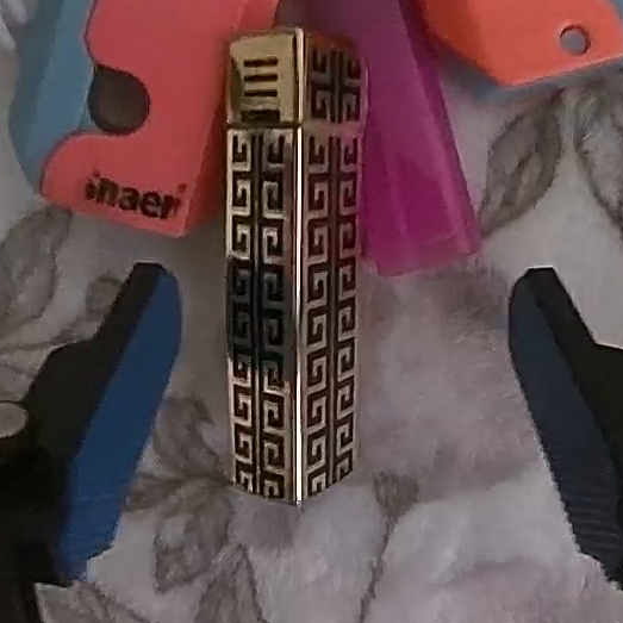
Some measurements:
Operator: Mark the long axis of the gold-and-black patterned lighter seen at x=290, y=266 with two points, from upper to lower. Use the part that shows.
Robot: x=286, y=27 and x=297, y=503
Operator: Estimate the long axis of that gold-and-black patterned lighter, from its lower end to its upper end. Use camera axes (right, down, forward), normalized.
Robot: [-0.02, -0.98, -0.20]
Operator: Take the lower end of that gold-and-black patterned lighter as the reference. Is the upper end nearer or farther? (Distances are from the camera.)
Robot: Nearer
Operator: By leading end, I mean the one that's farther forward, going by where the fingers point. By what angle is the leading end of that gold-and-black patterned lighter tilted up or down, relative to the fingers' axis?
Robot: 69° up
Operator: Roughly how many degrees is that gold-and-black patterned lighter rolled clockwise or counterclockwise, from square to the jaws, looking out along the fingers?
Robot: 1° counterclockwise
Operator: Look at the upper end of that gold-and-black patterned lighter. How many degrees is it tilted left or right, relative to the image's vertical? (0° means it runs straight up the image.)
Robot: 1° left
